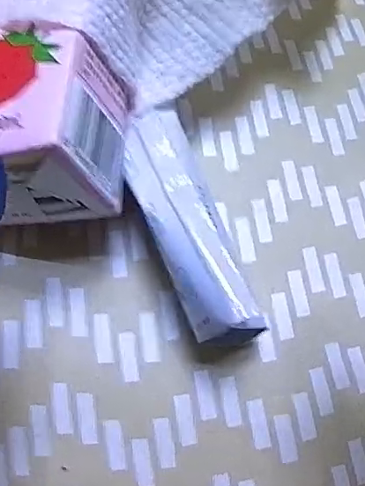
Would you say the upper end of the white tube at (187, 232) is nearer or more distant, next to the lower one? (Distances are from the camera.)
more distant
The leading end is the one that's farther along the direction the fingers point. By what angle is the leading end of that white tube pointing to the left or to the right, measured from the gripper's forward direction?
left by 21 degrees
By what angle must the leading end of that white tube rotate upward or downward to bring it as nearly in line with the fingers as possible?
turn it down by 28 degrees
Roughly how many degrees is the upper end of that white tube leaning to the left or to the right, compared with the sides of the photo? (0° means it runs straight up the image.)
left by 20 degrees
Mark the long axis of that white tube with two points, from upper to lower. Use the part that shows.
(145, 112) and (233, 349)
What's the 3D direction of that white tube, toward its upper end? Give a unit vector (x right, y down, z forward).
x=-0.30, y=-0.88, z=0.37
